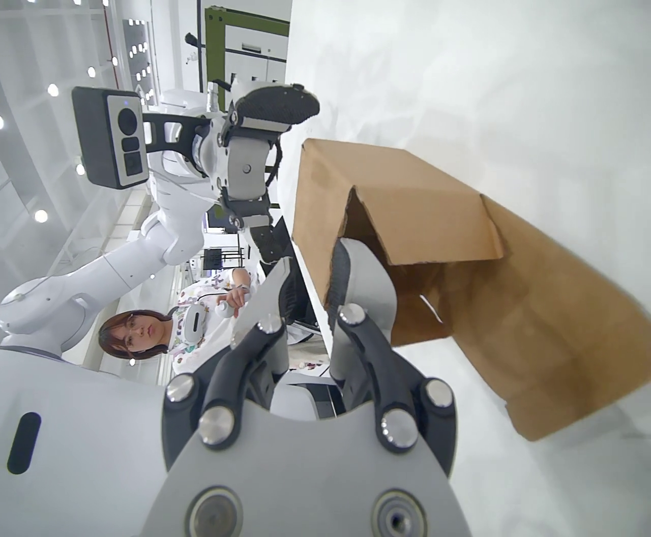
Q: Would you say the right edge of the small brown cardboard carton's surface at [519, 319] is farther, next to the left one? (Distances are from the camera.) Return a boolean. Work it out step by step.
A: Normal (right, down, forward): [-0.94, 0.08, -0.34]
Result: False
